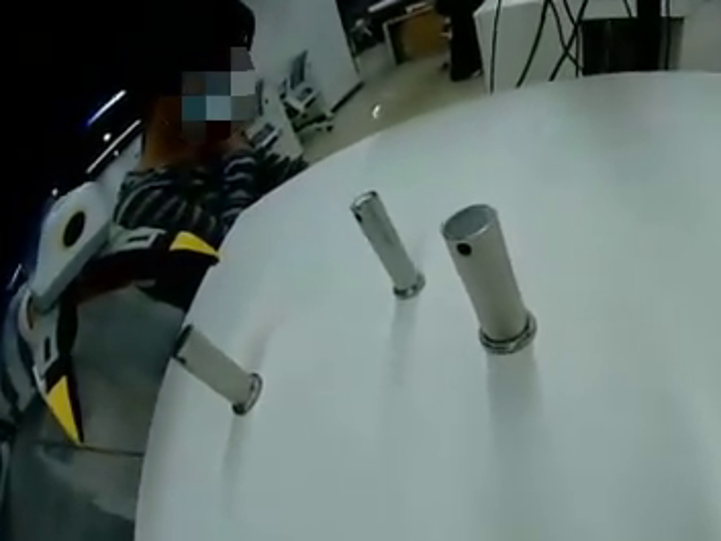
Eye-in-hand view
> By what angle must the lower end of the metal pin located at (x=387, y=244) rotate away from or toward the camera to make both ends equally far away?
turn it 32° toward the camera
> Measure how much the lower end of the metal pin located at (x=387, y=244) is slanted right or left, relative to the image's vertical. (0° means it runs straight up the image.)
30° right
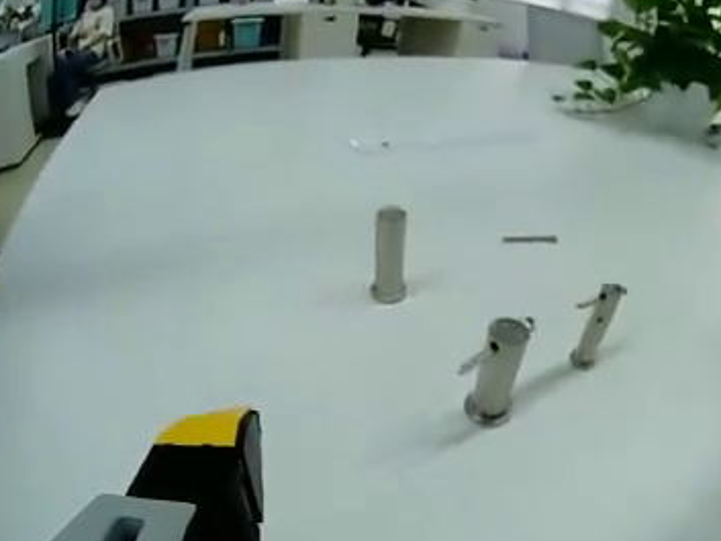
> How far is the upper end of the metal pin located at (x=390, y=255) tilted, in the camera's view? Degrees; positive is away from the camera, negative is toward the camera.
-34
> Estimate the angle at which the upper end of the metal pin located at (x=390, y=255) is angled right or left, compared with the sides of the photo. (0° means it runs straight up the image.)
3° right
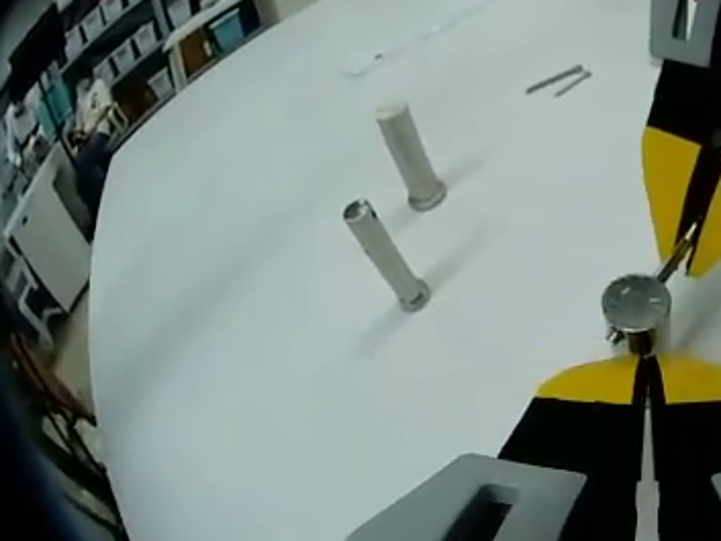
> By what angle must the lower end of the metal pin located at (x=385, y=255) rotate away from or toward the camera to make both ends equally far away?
turn it 42° toward the camera
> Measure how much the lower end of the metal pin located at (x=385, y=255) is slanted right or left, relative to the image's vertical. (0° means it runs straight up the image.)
35° right
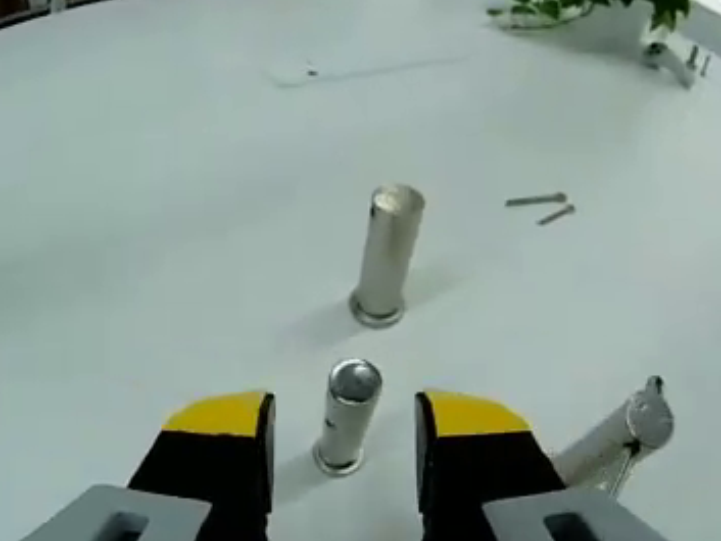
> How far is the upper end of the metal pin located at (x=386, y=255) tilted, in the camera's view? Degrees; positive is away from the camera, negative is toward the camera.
-43
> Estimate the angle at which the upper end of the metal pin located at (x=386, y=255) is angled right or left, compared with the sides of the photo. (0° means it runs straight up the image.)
12° right
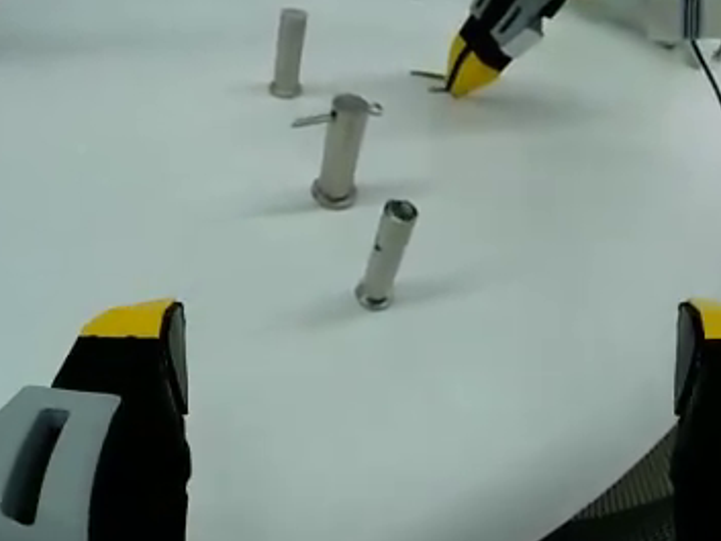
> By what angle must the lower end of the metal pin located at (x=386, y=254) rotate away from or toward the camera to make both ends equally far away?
turn it 53° toward the camera
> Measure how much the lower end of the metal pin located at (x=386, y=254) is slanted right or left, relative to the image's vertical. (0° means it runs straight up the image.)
17° left
